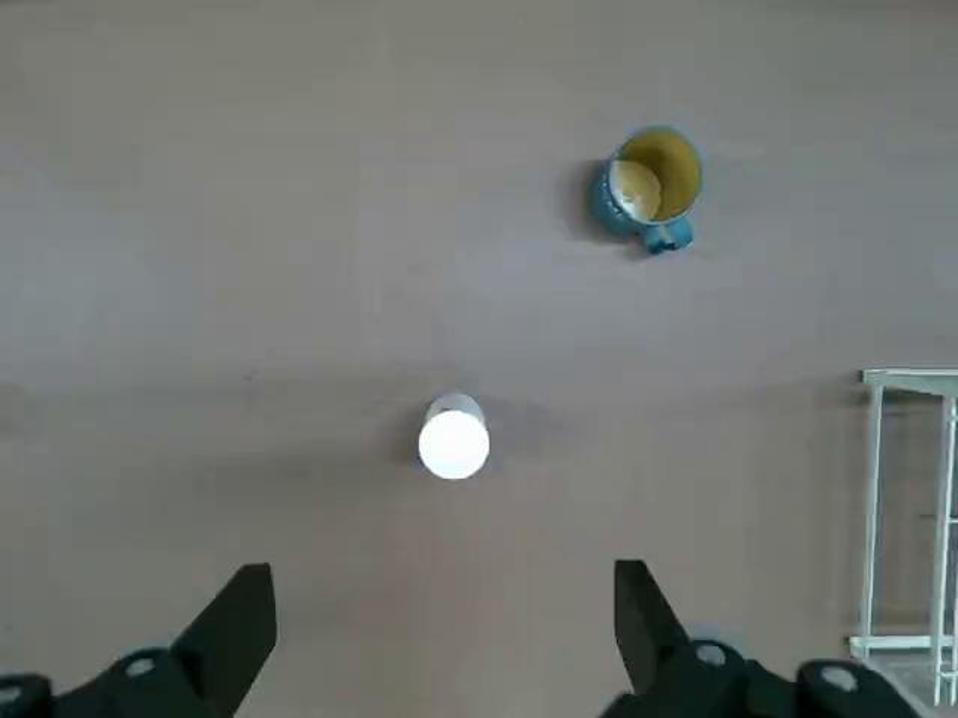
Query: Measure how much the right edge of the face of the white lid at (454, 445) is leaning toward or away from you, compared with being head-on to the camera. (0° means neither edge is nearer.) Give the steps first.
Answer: Normal (right, down, forward): (-0.08, -0.02, -1.00)
Result: Toward by 7°.
